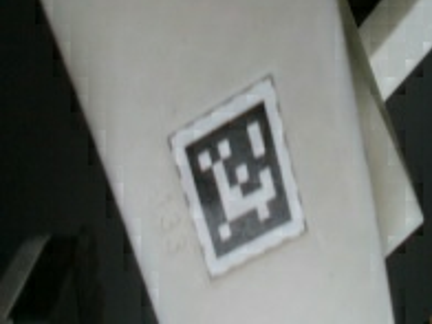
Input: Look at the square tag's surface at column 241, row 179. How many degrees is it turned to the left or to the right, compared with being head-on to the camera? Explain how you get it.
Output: Normal (right, down, forward): x=-0.12, y=0.51, z=-0.85
Result: 4 deg left
